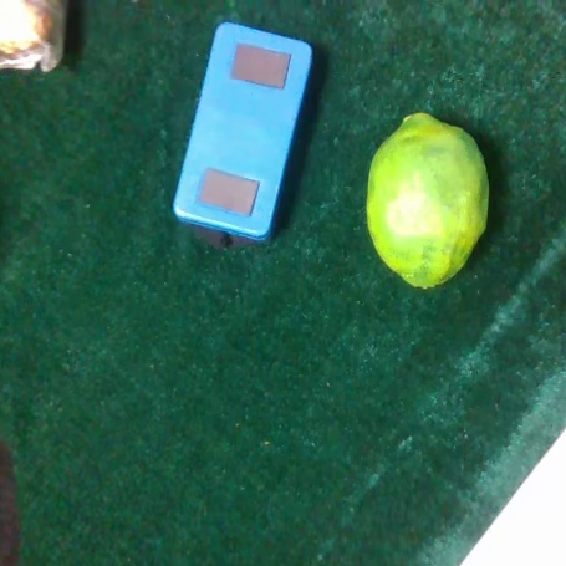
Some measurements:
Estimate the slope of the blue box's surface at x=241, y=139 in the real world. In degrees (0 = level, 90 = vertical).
3 deg
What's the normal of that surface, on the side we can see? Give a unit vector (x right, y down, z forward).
(-0.03, -0.02, -1.00)
